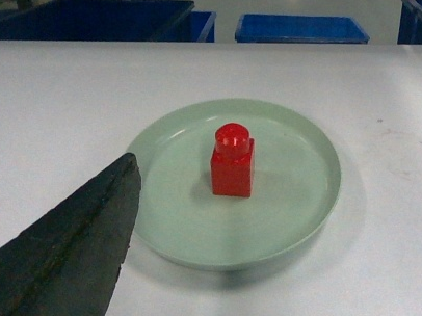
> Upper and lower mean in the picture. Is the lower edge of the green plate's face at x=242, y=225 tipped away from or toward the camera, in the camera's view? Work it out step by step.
Normal (right, down, forward): [-0.05, -0.72, -0.69]
Result: toward
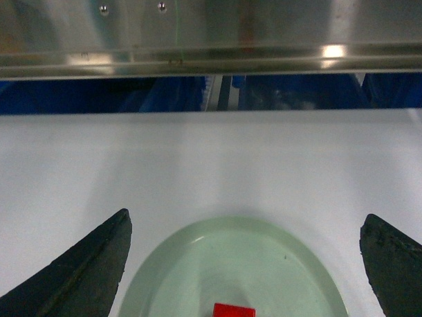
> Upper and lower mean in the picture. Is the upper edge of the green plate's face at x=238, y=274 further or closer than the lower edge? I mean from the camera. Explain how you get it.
Normal (right, down, forward): [-0.10, -0.58, -0.81]
Result: further
